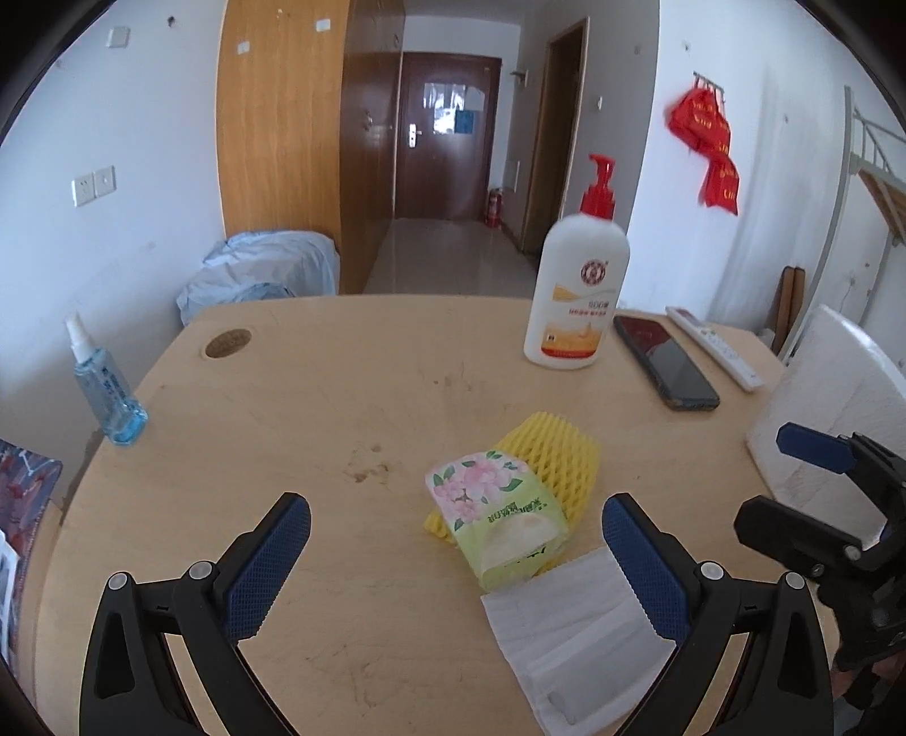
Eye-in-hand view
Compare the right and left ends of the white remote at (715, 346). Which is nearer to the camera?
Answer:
The right end
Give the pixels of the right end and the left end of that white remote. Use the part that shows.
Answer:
(758, 391) and (668, 305)
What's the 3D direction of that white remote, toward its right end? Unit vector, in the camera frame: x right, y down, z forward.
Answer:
(0.23, 0.61, -0.76)
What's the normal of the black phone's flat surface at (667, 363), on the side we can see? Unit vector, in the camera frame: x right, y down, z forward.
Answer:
(0.06, -0.79, -0.61)
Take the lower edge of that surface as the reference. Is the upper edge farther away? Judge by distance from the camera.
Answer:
Yep
